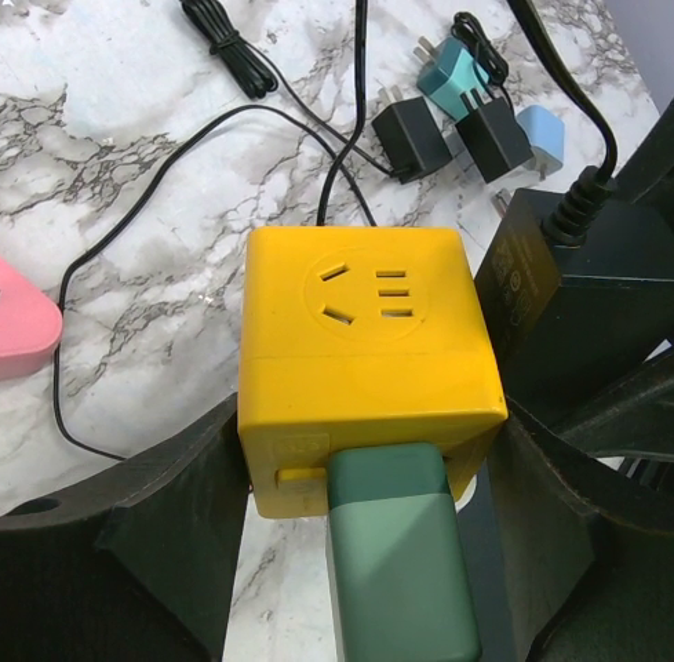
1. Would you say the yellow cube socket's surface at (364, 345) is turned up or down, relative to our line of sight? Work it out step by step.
Normal (right, down, forward): [0.03, -0.62, -0.78]
Result: up
